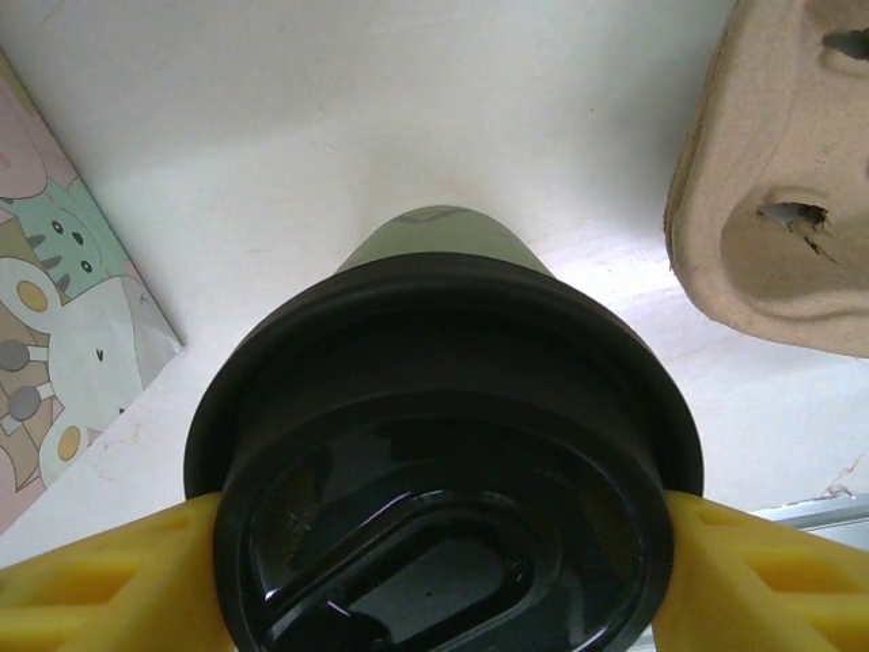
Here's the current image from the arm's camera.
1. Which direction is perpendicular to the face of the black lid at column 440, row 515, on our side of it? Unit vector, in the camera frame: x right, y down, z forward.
[0.01, 0.37, -0.93]
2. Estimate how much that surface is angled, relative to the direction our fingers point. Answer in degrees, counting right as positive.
1
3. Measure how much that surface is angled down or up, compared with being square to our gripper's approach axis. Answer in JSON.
{"direction": "up", "degrees": 4}
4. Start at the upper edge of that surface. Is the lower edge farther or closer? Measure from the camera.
farther
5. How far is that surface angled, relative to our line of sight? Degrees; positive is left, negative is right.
-2
